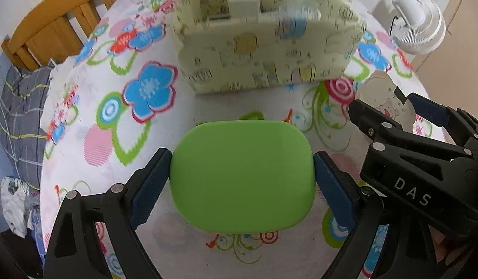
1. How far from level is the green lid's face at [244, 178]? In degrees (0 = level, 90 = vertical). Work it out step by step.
Normal (right, down, forward): x=-0.02, y=-0.21, z=-0.98
Up: x=0.00, y=-0.33, z=-0.94
Result: 7°.
